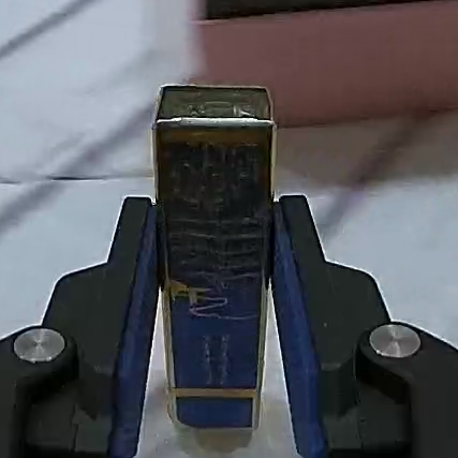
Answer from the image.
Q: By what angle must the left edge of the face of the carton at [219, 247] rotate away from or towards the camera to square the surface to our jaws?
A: turn it towards the camera by 1 deg
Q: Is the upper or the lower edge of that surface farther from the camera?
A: lower
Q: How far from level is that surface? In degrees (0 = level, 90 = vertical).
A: 65 deg
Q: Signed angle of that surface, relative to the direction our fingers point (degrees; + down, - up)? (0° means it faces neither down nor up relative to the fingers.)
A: 3
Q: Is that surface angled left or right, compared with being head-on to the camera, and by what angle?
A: right by 1 deg
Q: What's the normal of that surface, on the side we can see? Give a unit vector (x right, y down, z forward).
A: [0.03, 0.57, -0.82]
